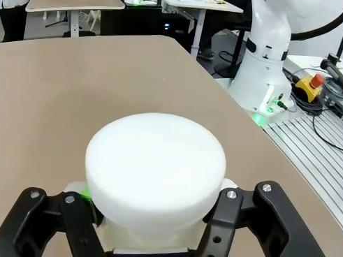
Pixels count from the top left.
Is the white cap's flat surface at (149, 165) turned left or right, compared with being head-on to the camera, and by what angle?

0 degrees

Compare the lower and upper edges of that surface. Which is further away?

upper

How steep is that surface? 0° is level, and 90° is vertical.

6 degrees

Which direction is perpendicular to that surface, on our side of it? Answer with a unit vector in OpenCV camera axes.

(0.05, -0.75, -0.66)

